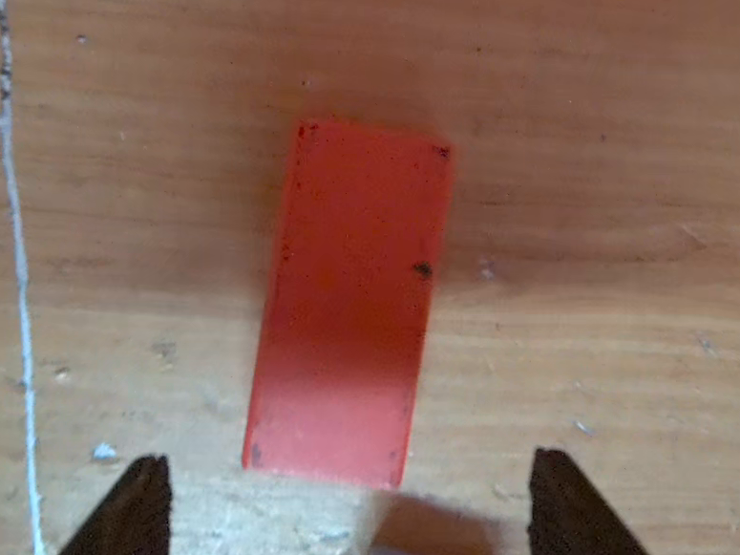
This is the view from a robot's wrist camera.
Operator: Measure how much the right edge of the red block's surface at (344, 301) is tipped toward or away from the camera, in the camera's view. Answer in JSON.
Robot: {"direction": "away", "degrees": 2}
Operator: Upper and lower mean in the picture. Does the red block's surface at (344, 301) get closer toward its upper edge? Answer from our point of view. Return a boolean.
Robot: True
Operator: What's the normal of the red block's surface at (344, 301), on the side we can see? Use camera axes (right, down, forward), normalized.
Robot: x=0.08, y=0.29, z=-0.95
